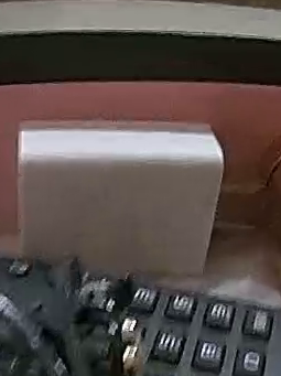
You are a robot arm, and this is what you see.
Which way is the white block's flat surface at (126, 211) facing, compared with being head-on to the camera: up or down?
down
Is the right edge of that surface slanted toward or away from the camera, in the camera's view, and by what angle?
away from the camera by 8°
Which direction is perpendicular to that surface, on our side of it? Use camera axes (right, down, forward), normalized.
[0.13, 0.47, -0.87]
